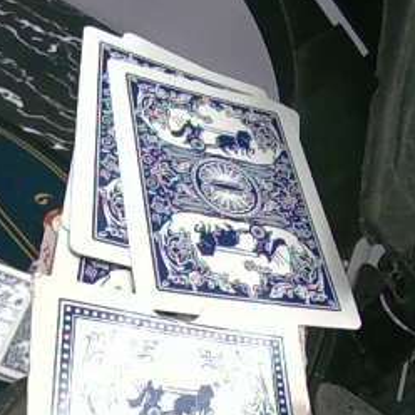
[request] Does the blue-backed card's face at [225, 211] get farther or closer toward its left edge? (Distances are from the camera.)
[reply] Closer
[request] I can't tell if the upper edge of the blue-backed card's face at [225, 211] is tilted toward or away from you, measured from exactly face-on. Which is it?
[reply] Away
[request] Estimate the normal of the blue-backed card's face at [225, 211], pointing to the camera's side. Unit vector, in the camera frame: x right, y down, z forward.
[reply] [0.42, -0.66, -0.62]
